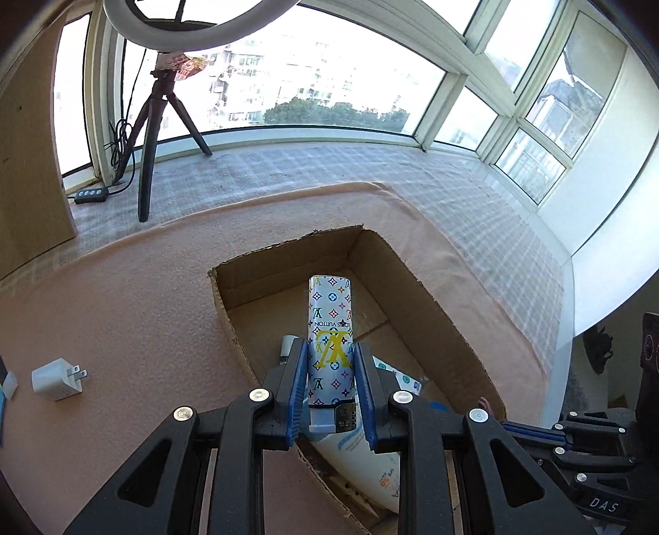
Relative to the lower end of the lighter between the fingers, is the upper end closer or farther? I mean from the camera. farther
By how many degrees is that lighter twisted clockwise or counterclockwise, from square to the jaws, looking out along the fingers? 1 degree counterclockwise
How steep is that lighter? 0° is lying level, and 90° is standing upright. 12 degrees
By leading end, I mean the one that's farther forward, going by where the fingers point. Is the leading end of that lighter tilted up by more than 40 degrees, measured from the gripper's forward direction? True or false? true
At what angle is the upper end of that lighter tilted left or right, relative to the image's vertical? 1 degree left
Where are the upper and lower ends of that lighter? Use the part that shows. column 329, row 275 and column 333, row 433
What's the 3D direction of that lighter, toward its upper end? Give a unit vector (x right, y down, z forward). [-0.02, -0.89, 0.46]
